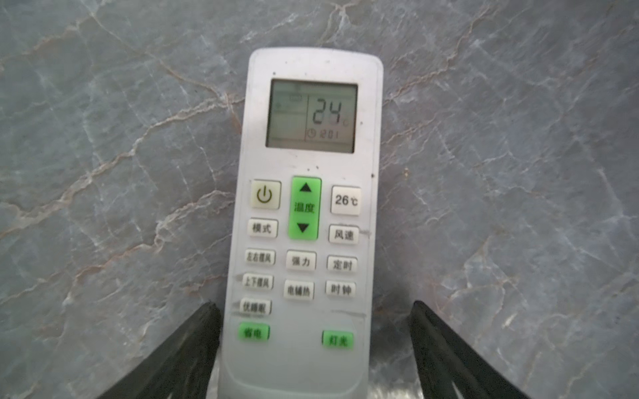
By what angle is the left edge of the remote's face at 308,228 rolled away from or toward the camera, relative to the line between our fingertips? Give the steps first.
Normal (right, down, forward): [0.02, -0.06, -1.00]
Line between the fingertips: [1.00, 0.00, 0.03]
Result: away by 1 degree
